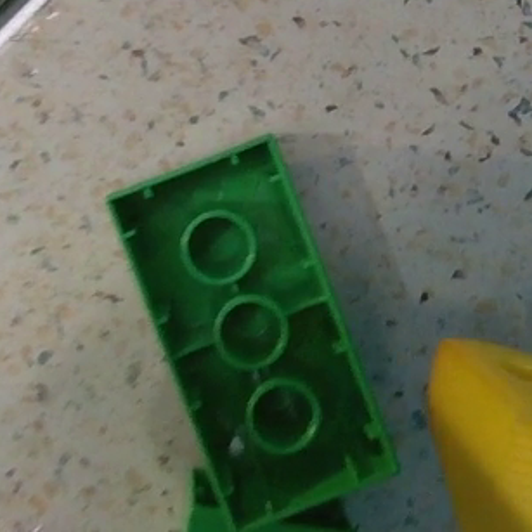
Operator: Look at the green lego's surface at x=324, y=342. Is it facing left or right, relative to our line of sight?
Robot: right
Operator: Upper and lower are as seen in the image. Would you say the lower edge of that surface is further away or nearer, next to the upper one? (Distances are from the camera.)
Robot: further away
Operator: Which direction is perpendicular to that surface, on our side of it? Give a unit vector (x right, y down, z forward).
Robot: (0.11, 0.16, -0.98)
